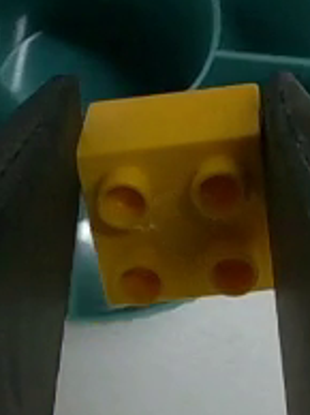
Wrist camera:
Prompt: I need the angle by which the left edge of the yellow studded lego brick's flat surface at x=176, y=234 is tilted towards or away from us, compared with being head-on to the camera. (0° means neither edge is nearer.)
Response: 2° away from us

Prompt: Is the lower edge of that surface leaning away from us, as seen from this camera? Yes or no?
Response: Yes

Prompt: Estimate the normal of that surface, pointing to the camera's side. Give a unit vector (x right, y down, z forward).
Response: x=-0.05, y=0.49, z=-0.87

